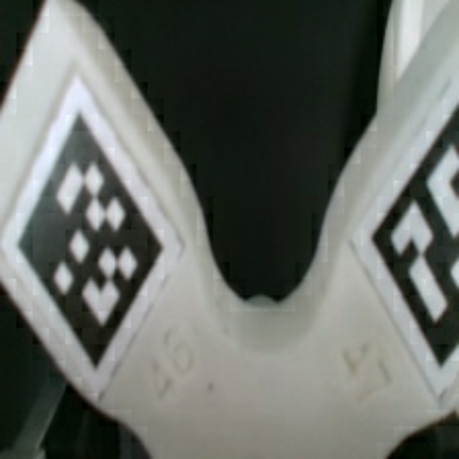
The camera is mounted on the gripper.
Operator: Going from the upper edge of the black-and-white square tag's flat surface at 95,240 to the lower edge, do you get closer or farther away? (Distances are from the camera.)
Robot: farther away
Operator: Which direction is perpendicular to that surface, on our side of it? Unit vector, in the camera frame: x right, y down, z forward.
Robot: [-0.03, 0.27, -0.96]
